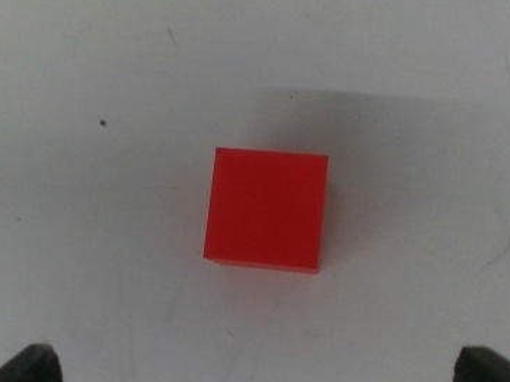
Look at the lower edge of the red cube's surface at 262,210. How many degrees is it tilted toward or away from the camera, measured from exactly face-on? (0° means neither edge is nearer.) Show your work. Normal (right, down, forward): [-0.03, -0.20, -0.98]
Result: toward by 10 deg
